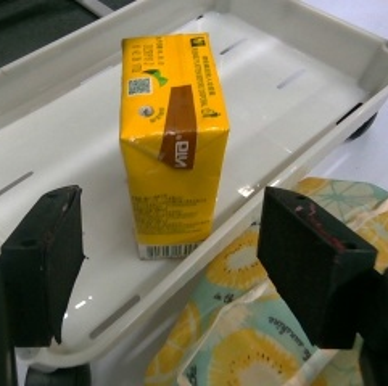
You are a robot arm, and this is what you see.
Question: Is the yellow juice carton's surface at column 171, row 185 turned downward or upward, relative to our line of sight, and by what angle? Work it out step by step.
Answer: Normal (right, down, forward): x=0.13, y=0.81, z=-0.58
Result: down by 53 degrees

